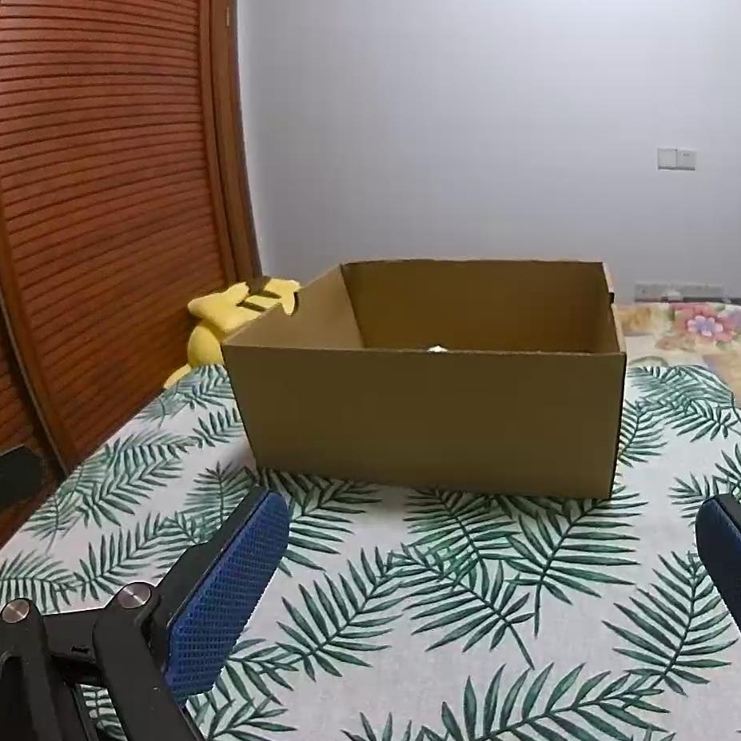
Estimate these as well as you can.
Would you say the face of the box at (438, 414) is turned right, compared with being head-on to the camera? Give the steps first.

Normal (right, down, forward): (-0.35, 0.49, -0.80)
Result: no

